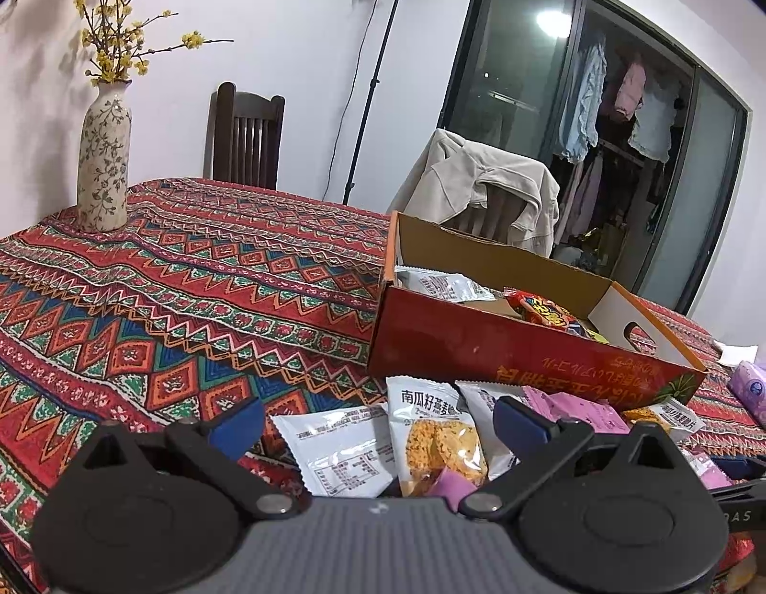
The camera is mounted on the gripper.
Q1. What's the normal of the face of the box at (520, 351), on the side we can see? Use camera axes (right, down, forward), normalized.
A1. [-0.07, 0.47, -0.88]

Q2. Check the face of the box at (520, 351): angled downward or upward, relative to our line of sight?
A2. down

